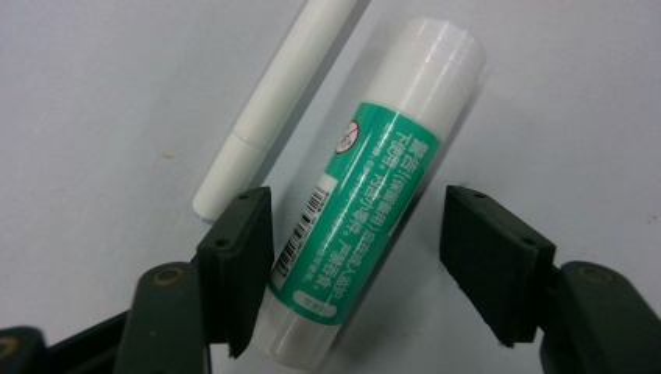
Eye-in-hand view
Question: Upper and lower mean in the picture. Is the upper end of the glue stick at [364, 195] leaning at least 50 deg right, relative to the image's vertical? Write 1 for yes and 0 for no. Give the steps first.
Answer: Ends: upper [450, 24]; lower [279, 361]
Result: 0

